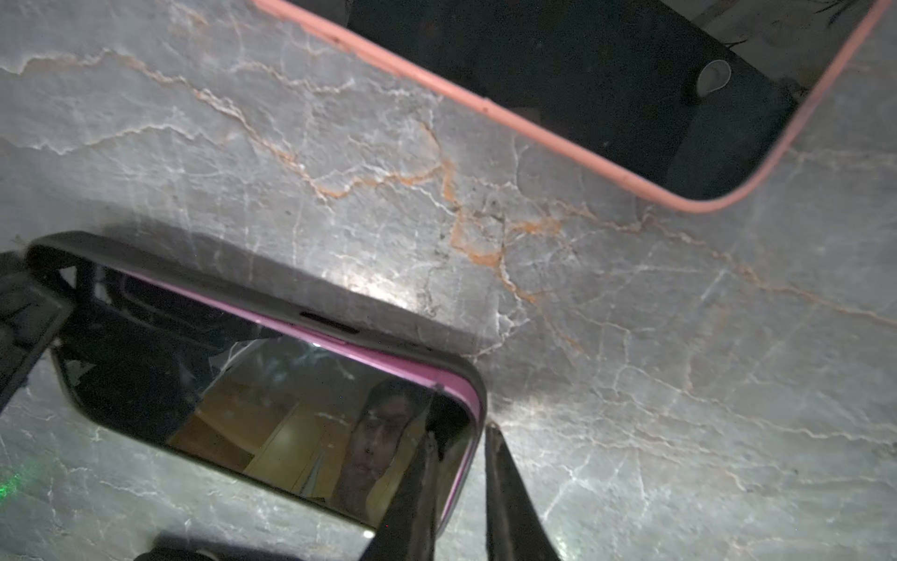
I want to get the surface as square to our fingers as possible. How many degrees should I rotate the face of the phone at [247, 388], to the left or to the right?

turn it to the right by 9 degrees

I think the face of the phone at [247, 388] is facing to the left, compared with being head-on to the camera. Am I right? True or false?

true

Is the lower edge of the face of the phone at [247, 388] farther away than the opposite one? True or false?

true

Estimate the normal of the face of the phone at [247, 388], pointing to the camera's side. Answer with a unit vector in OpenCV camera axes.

x=-0.17, y=0.35, z=-0.92

